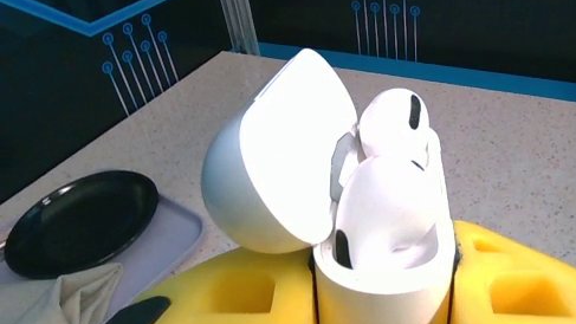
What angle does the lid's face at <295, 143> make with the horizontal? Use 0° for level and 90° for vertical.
58°
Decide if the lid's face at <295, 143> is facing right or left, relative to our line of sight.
Right
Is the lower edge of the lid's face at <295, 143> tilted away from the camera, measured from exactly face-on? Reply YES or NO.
NO
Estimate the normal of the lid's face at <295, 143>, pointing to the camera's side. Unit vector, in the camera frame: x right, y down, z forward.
(0.67, -0.31, -0.68)
